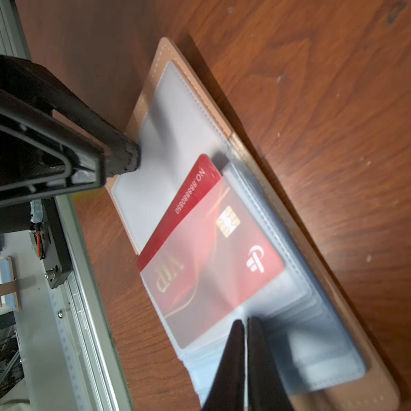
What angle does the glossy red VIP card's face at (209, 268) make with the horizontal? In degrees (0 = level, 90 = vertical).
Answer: 2°.
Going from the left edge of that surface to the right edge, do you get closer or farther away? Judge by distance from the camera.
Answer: Closer.
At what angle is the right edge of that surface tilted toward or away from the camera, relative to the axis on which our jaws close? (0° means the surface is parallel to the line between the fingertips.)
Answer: Toward by 34°.
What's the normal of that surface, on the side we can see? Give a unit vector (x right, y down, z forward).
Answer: x=-0.71, y=0.15, z=-0.69
